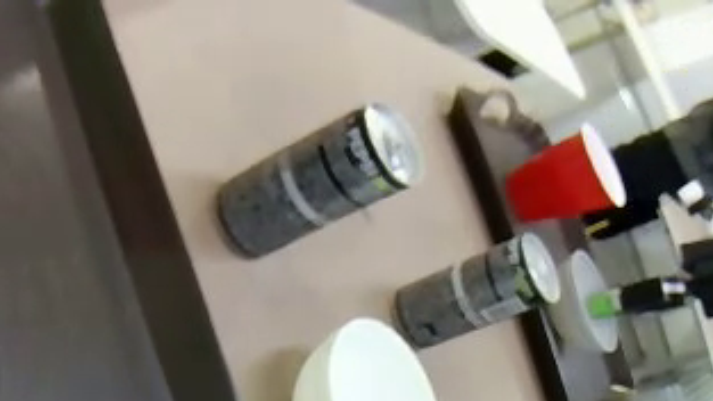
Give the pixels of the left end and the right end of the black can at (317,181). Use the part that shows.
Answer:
(225,231) and (411,135)
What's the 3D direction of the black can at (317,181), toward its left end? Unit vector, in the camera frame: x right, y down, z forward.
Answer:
x=-0.80, y=0.40, z=0.44
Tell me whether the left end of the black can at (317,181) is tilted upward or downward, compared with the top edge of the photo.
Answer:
downward
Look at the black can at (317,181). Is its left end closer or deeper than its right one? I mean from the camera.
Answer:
deeper
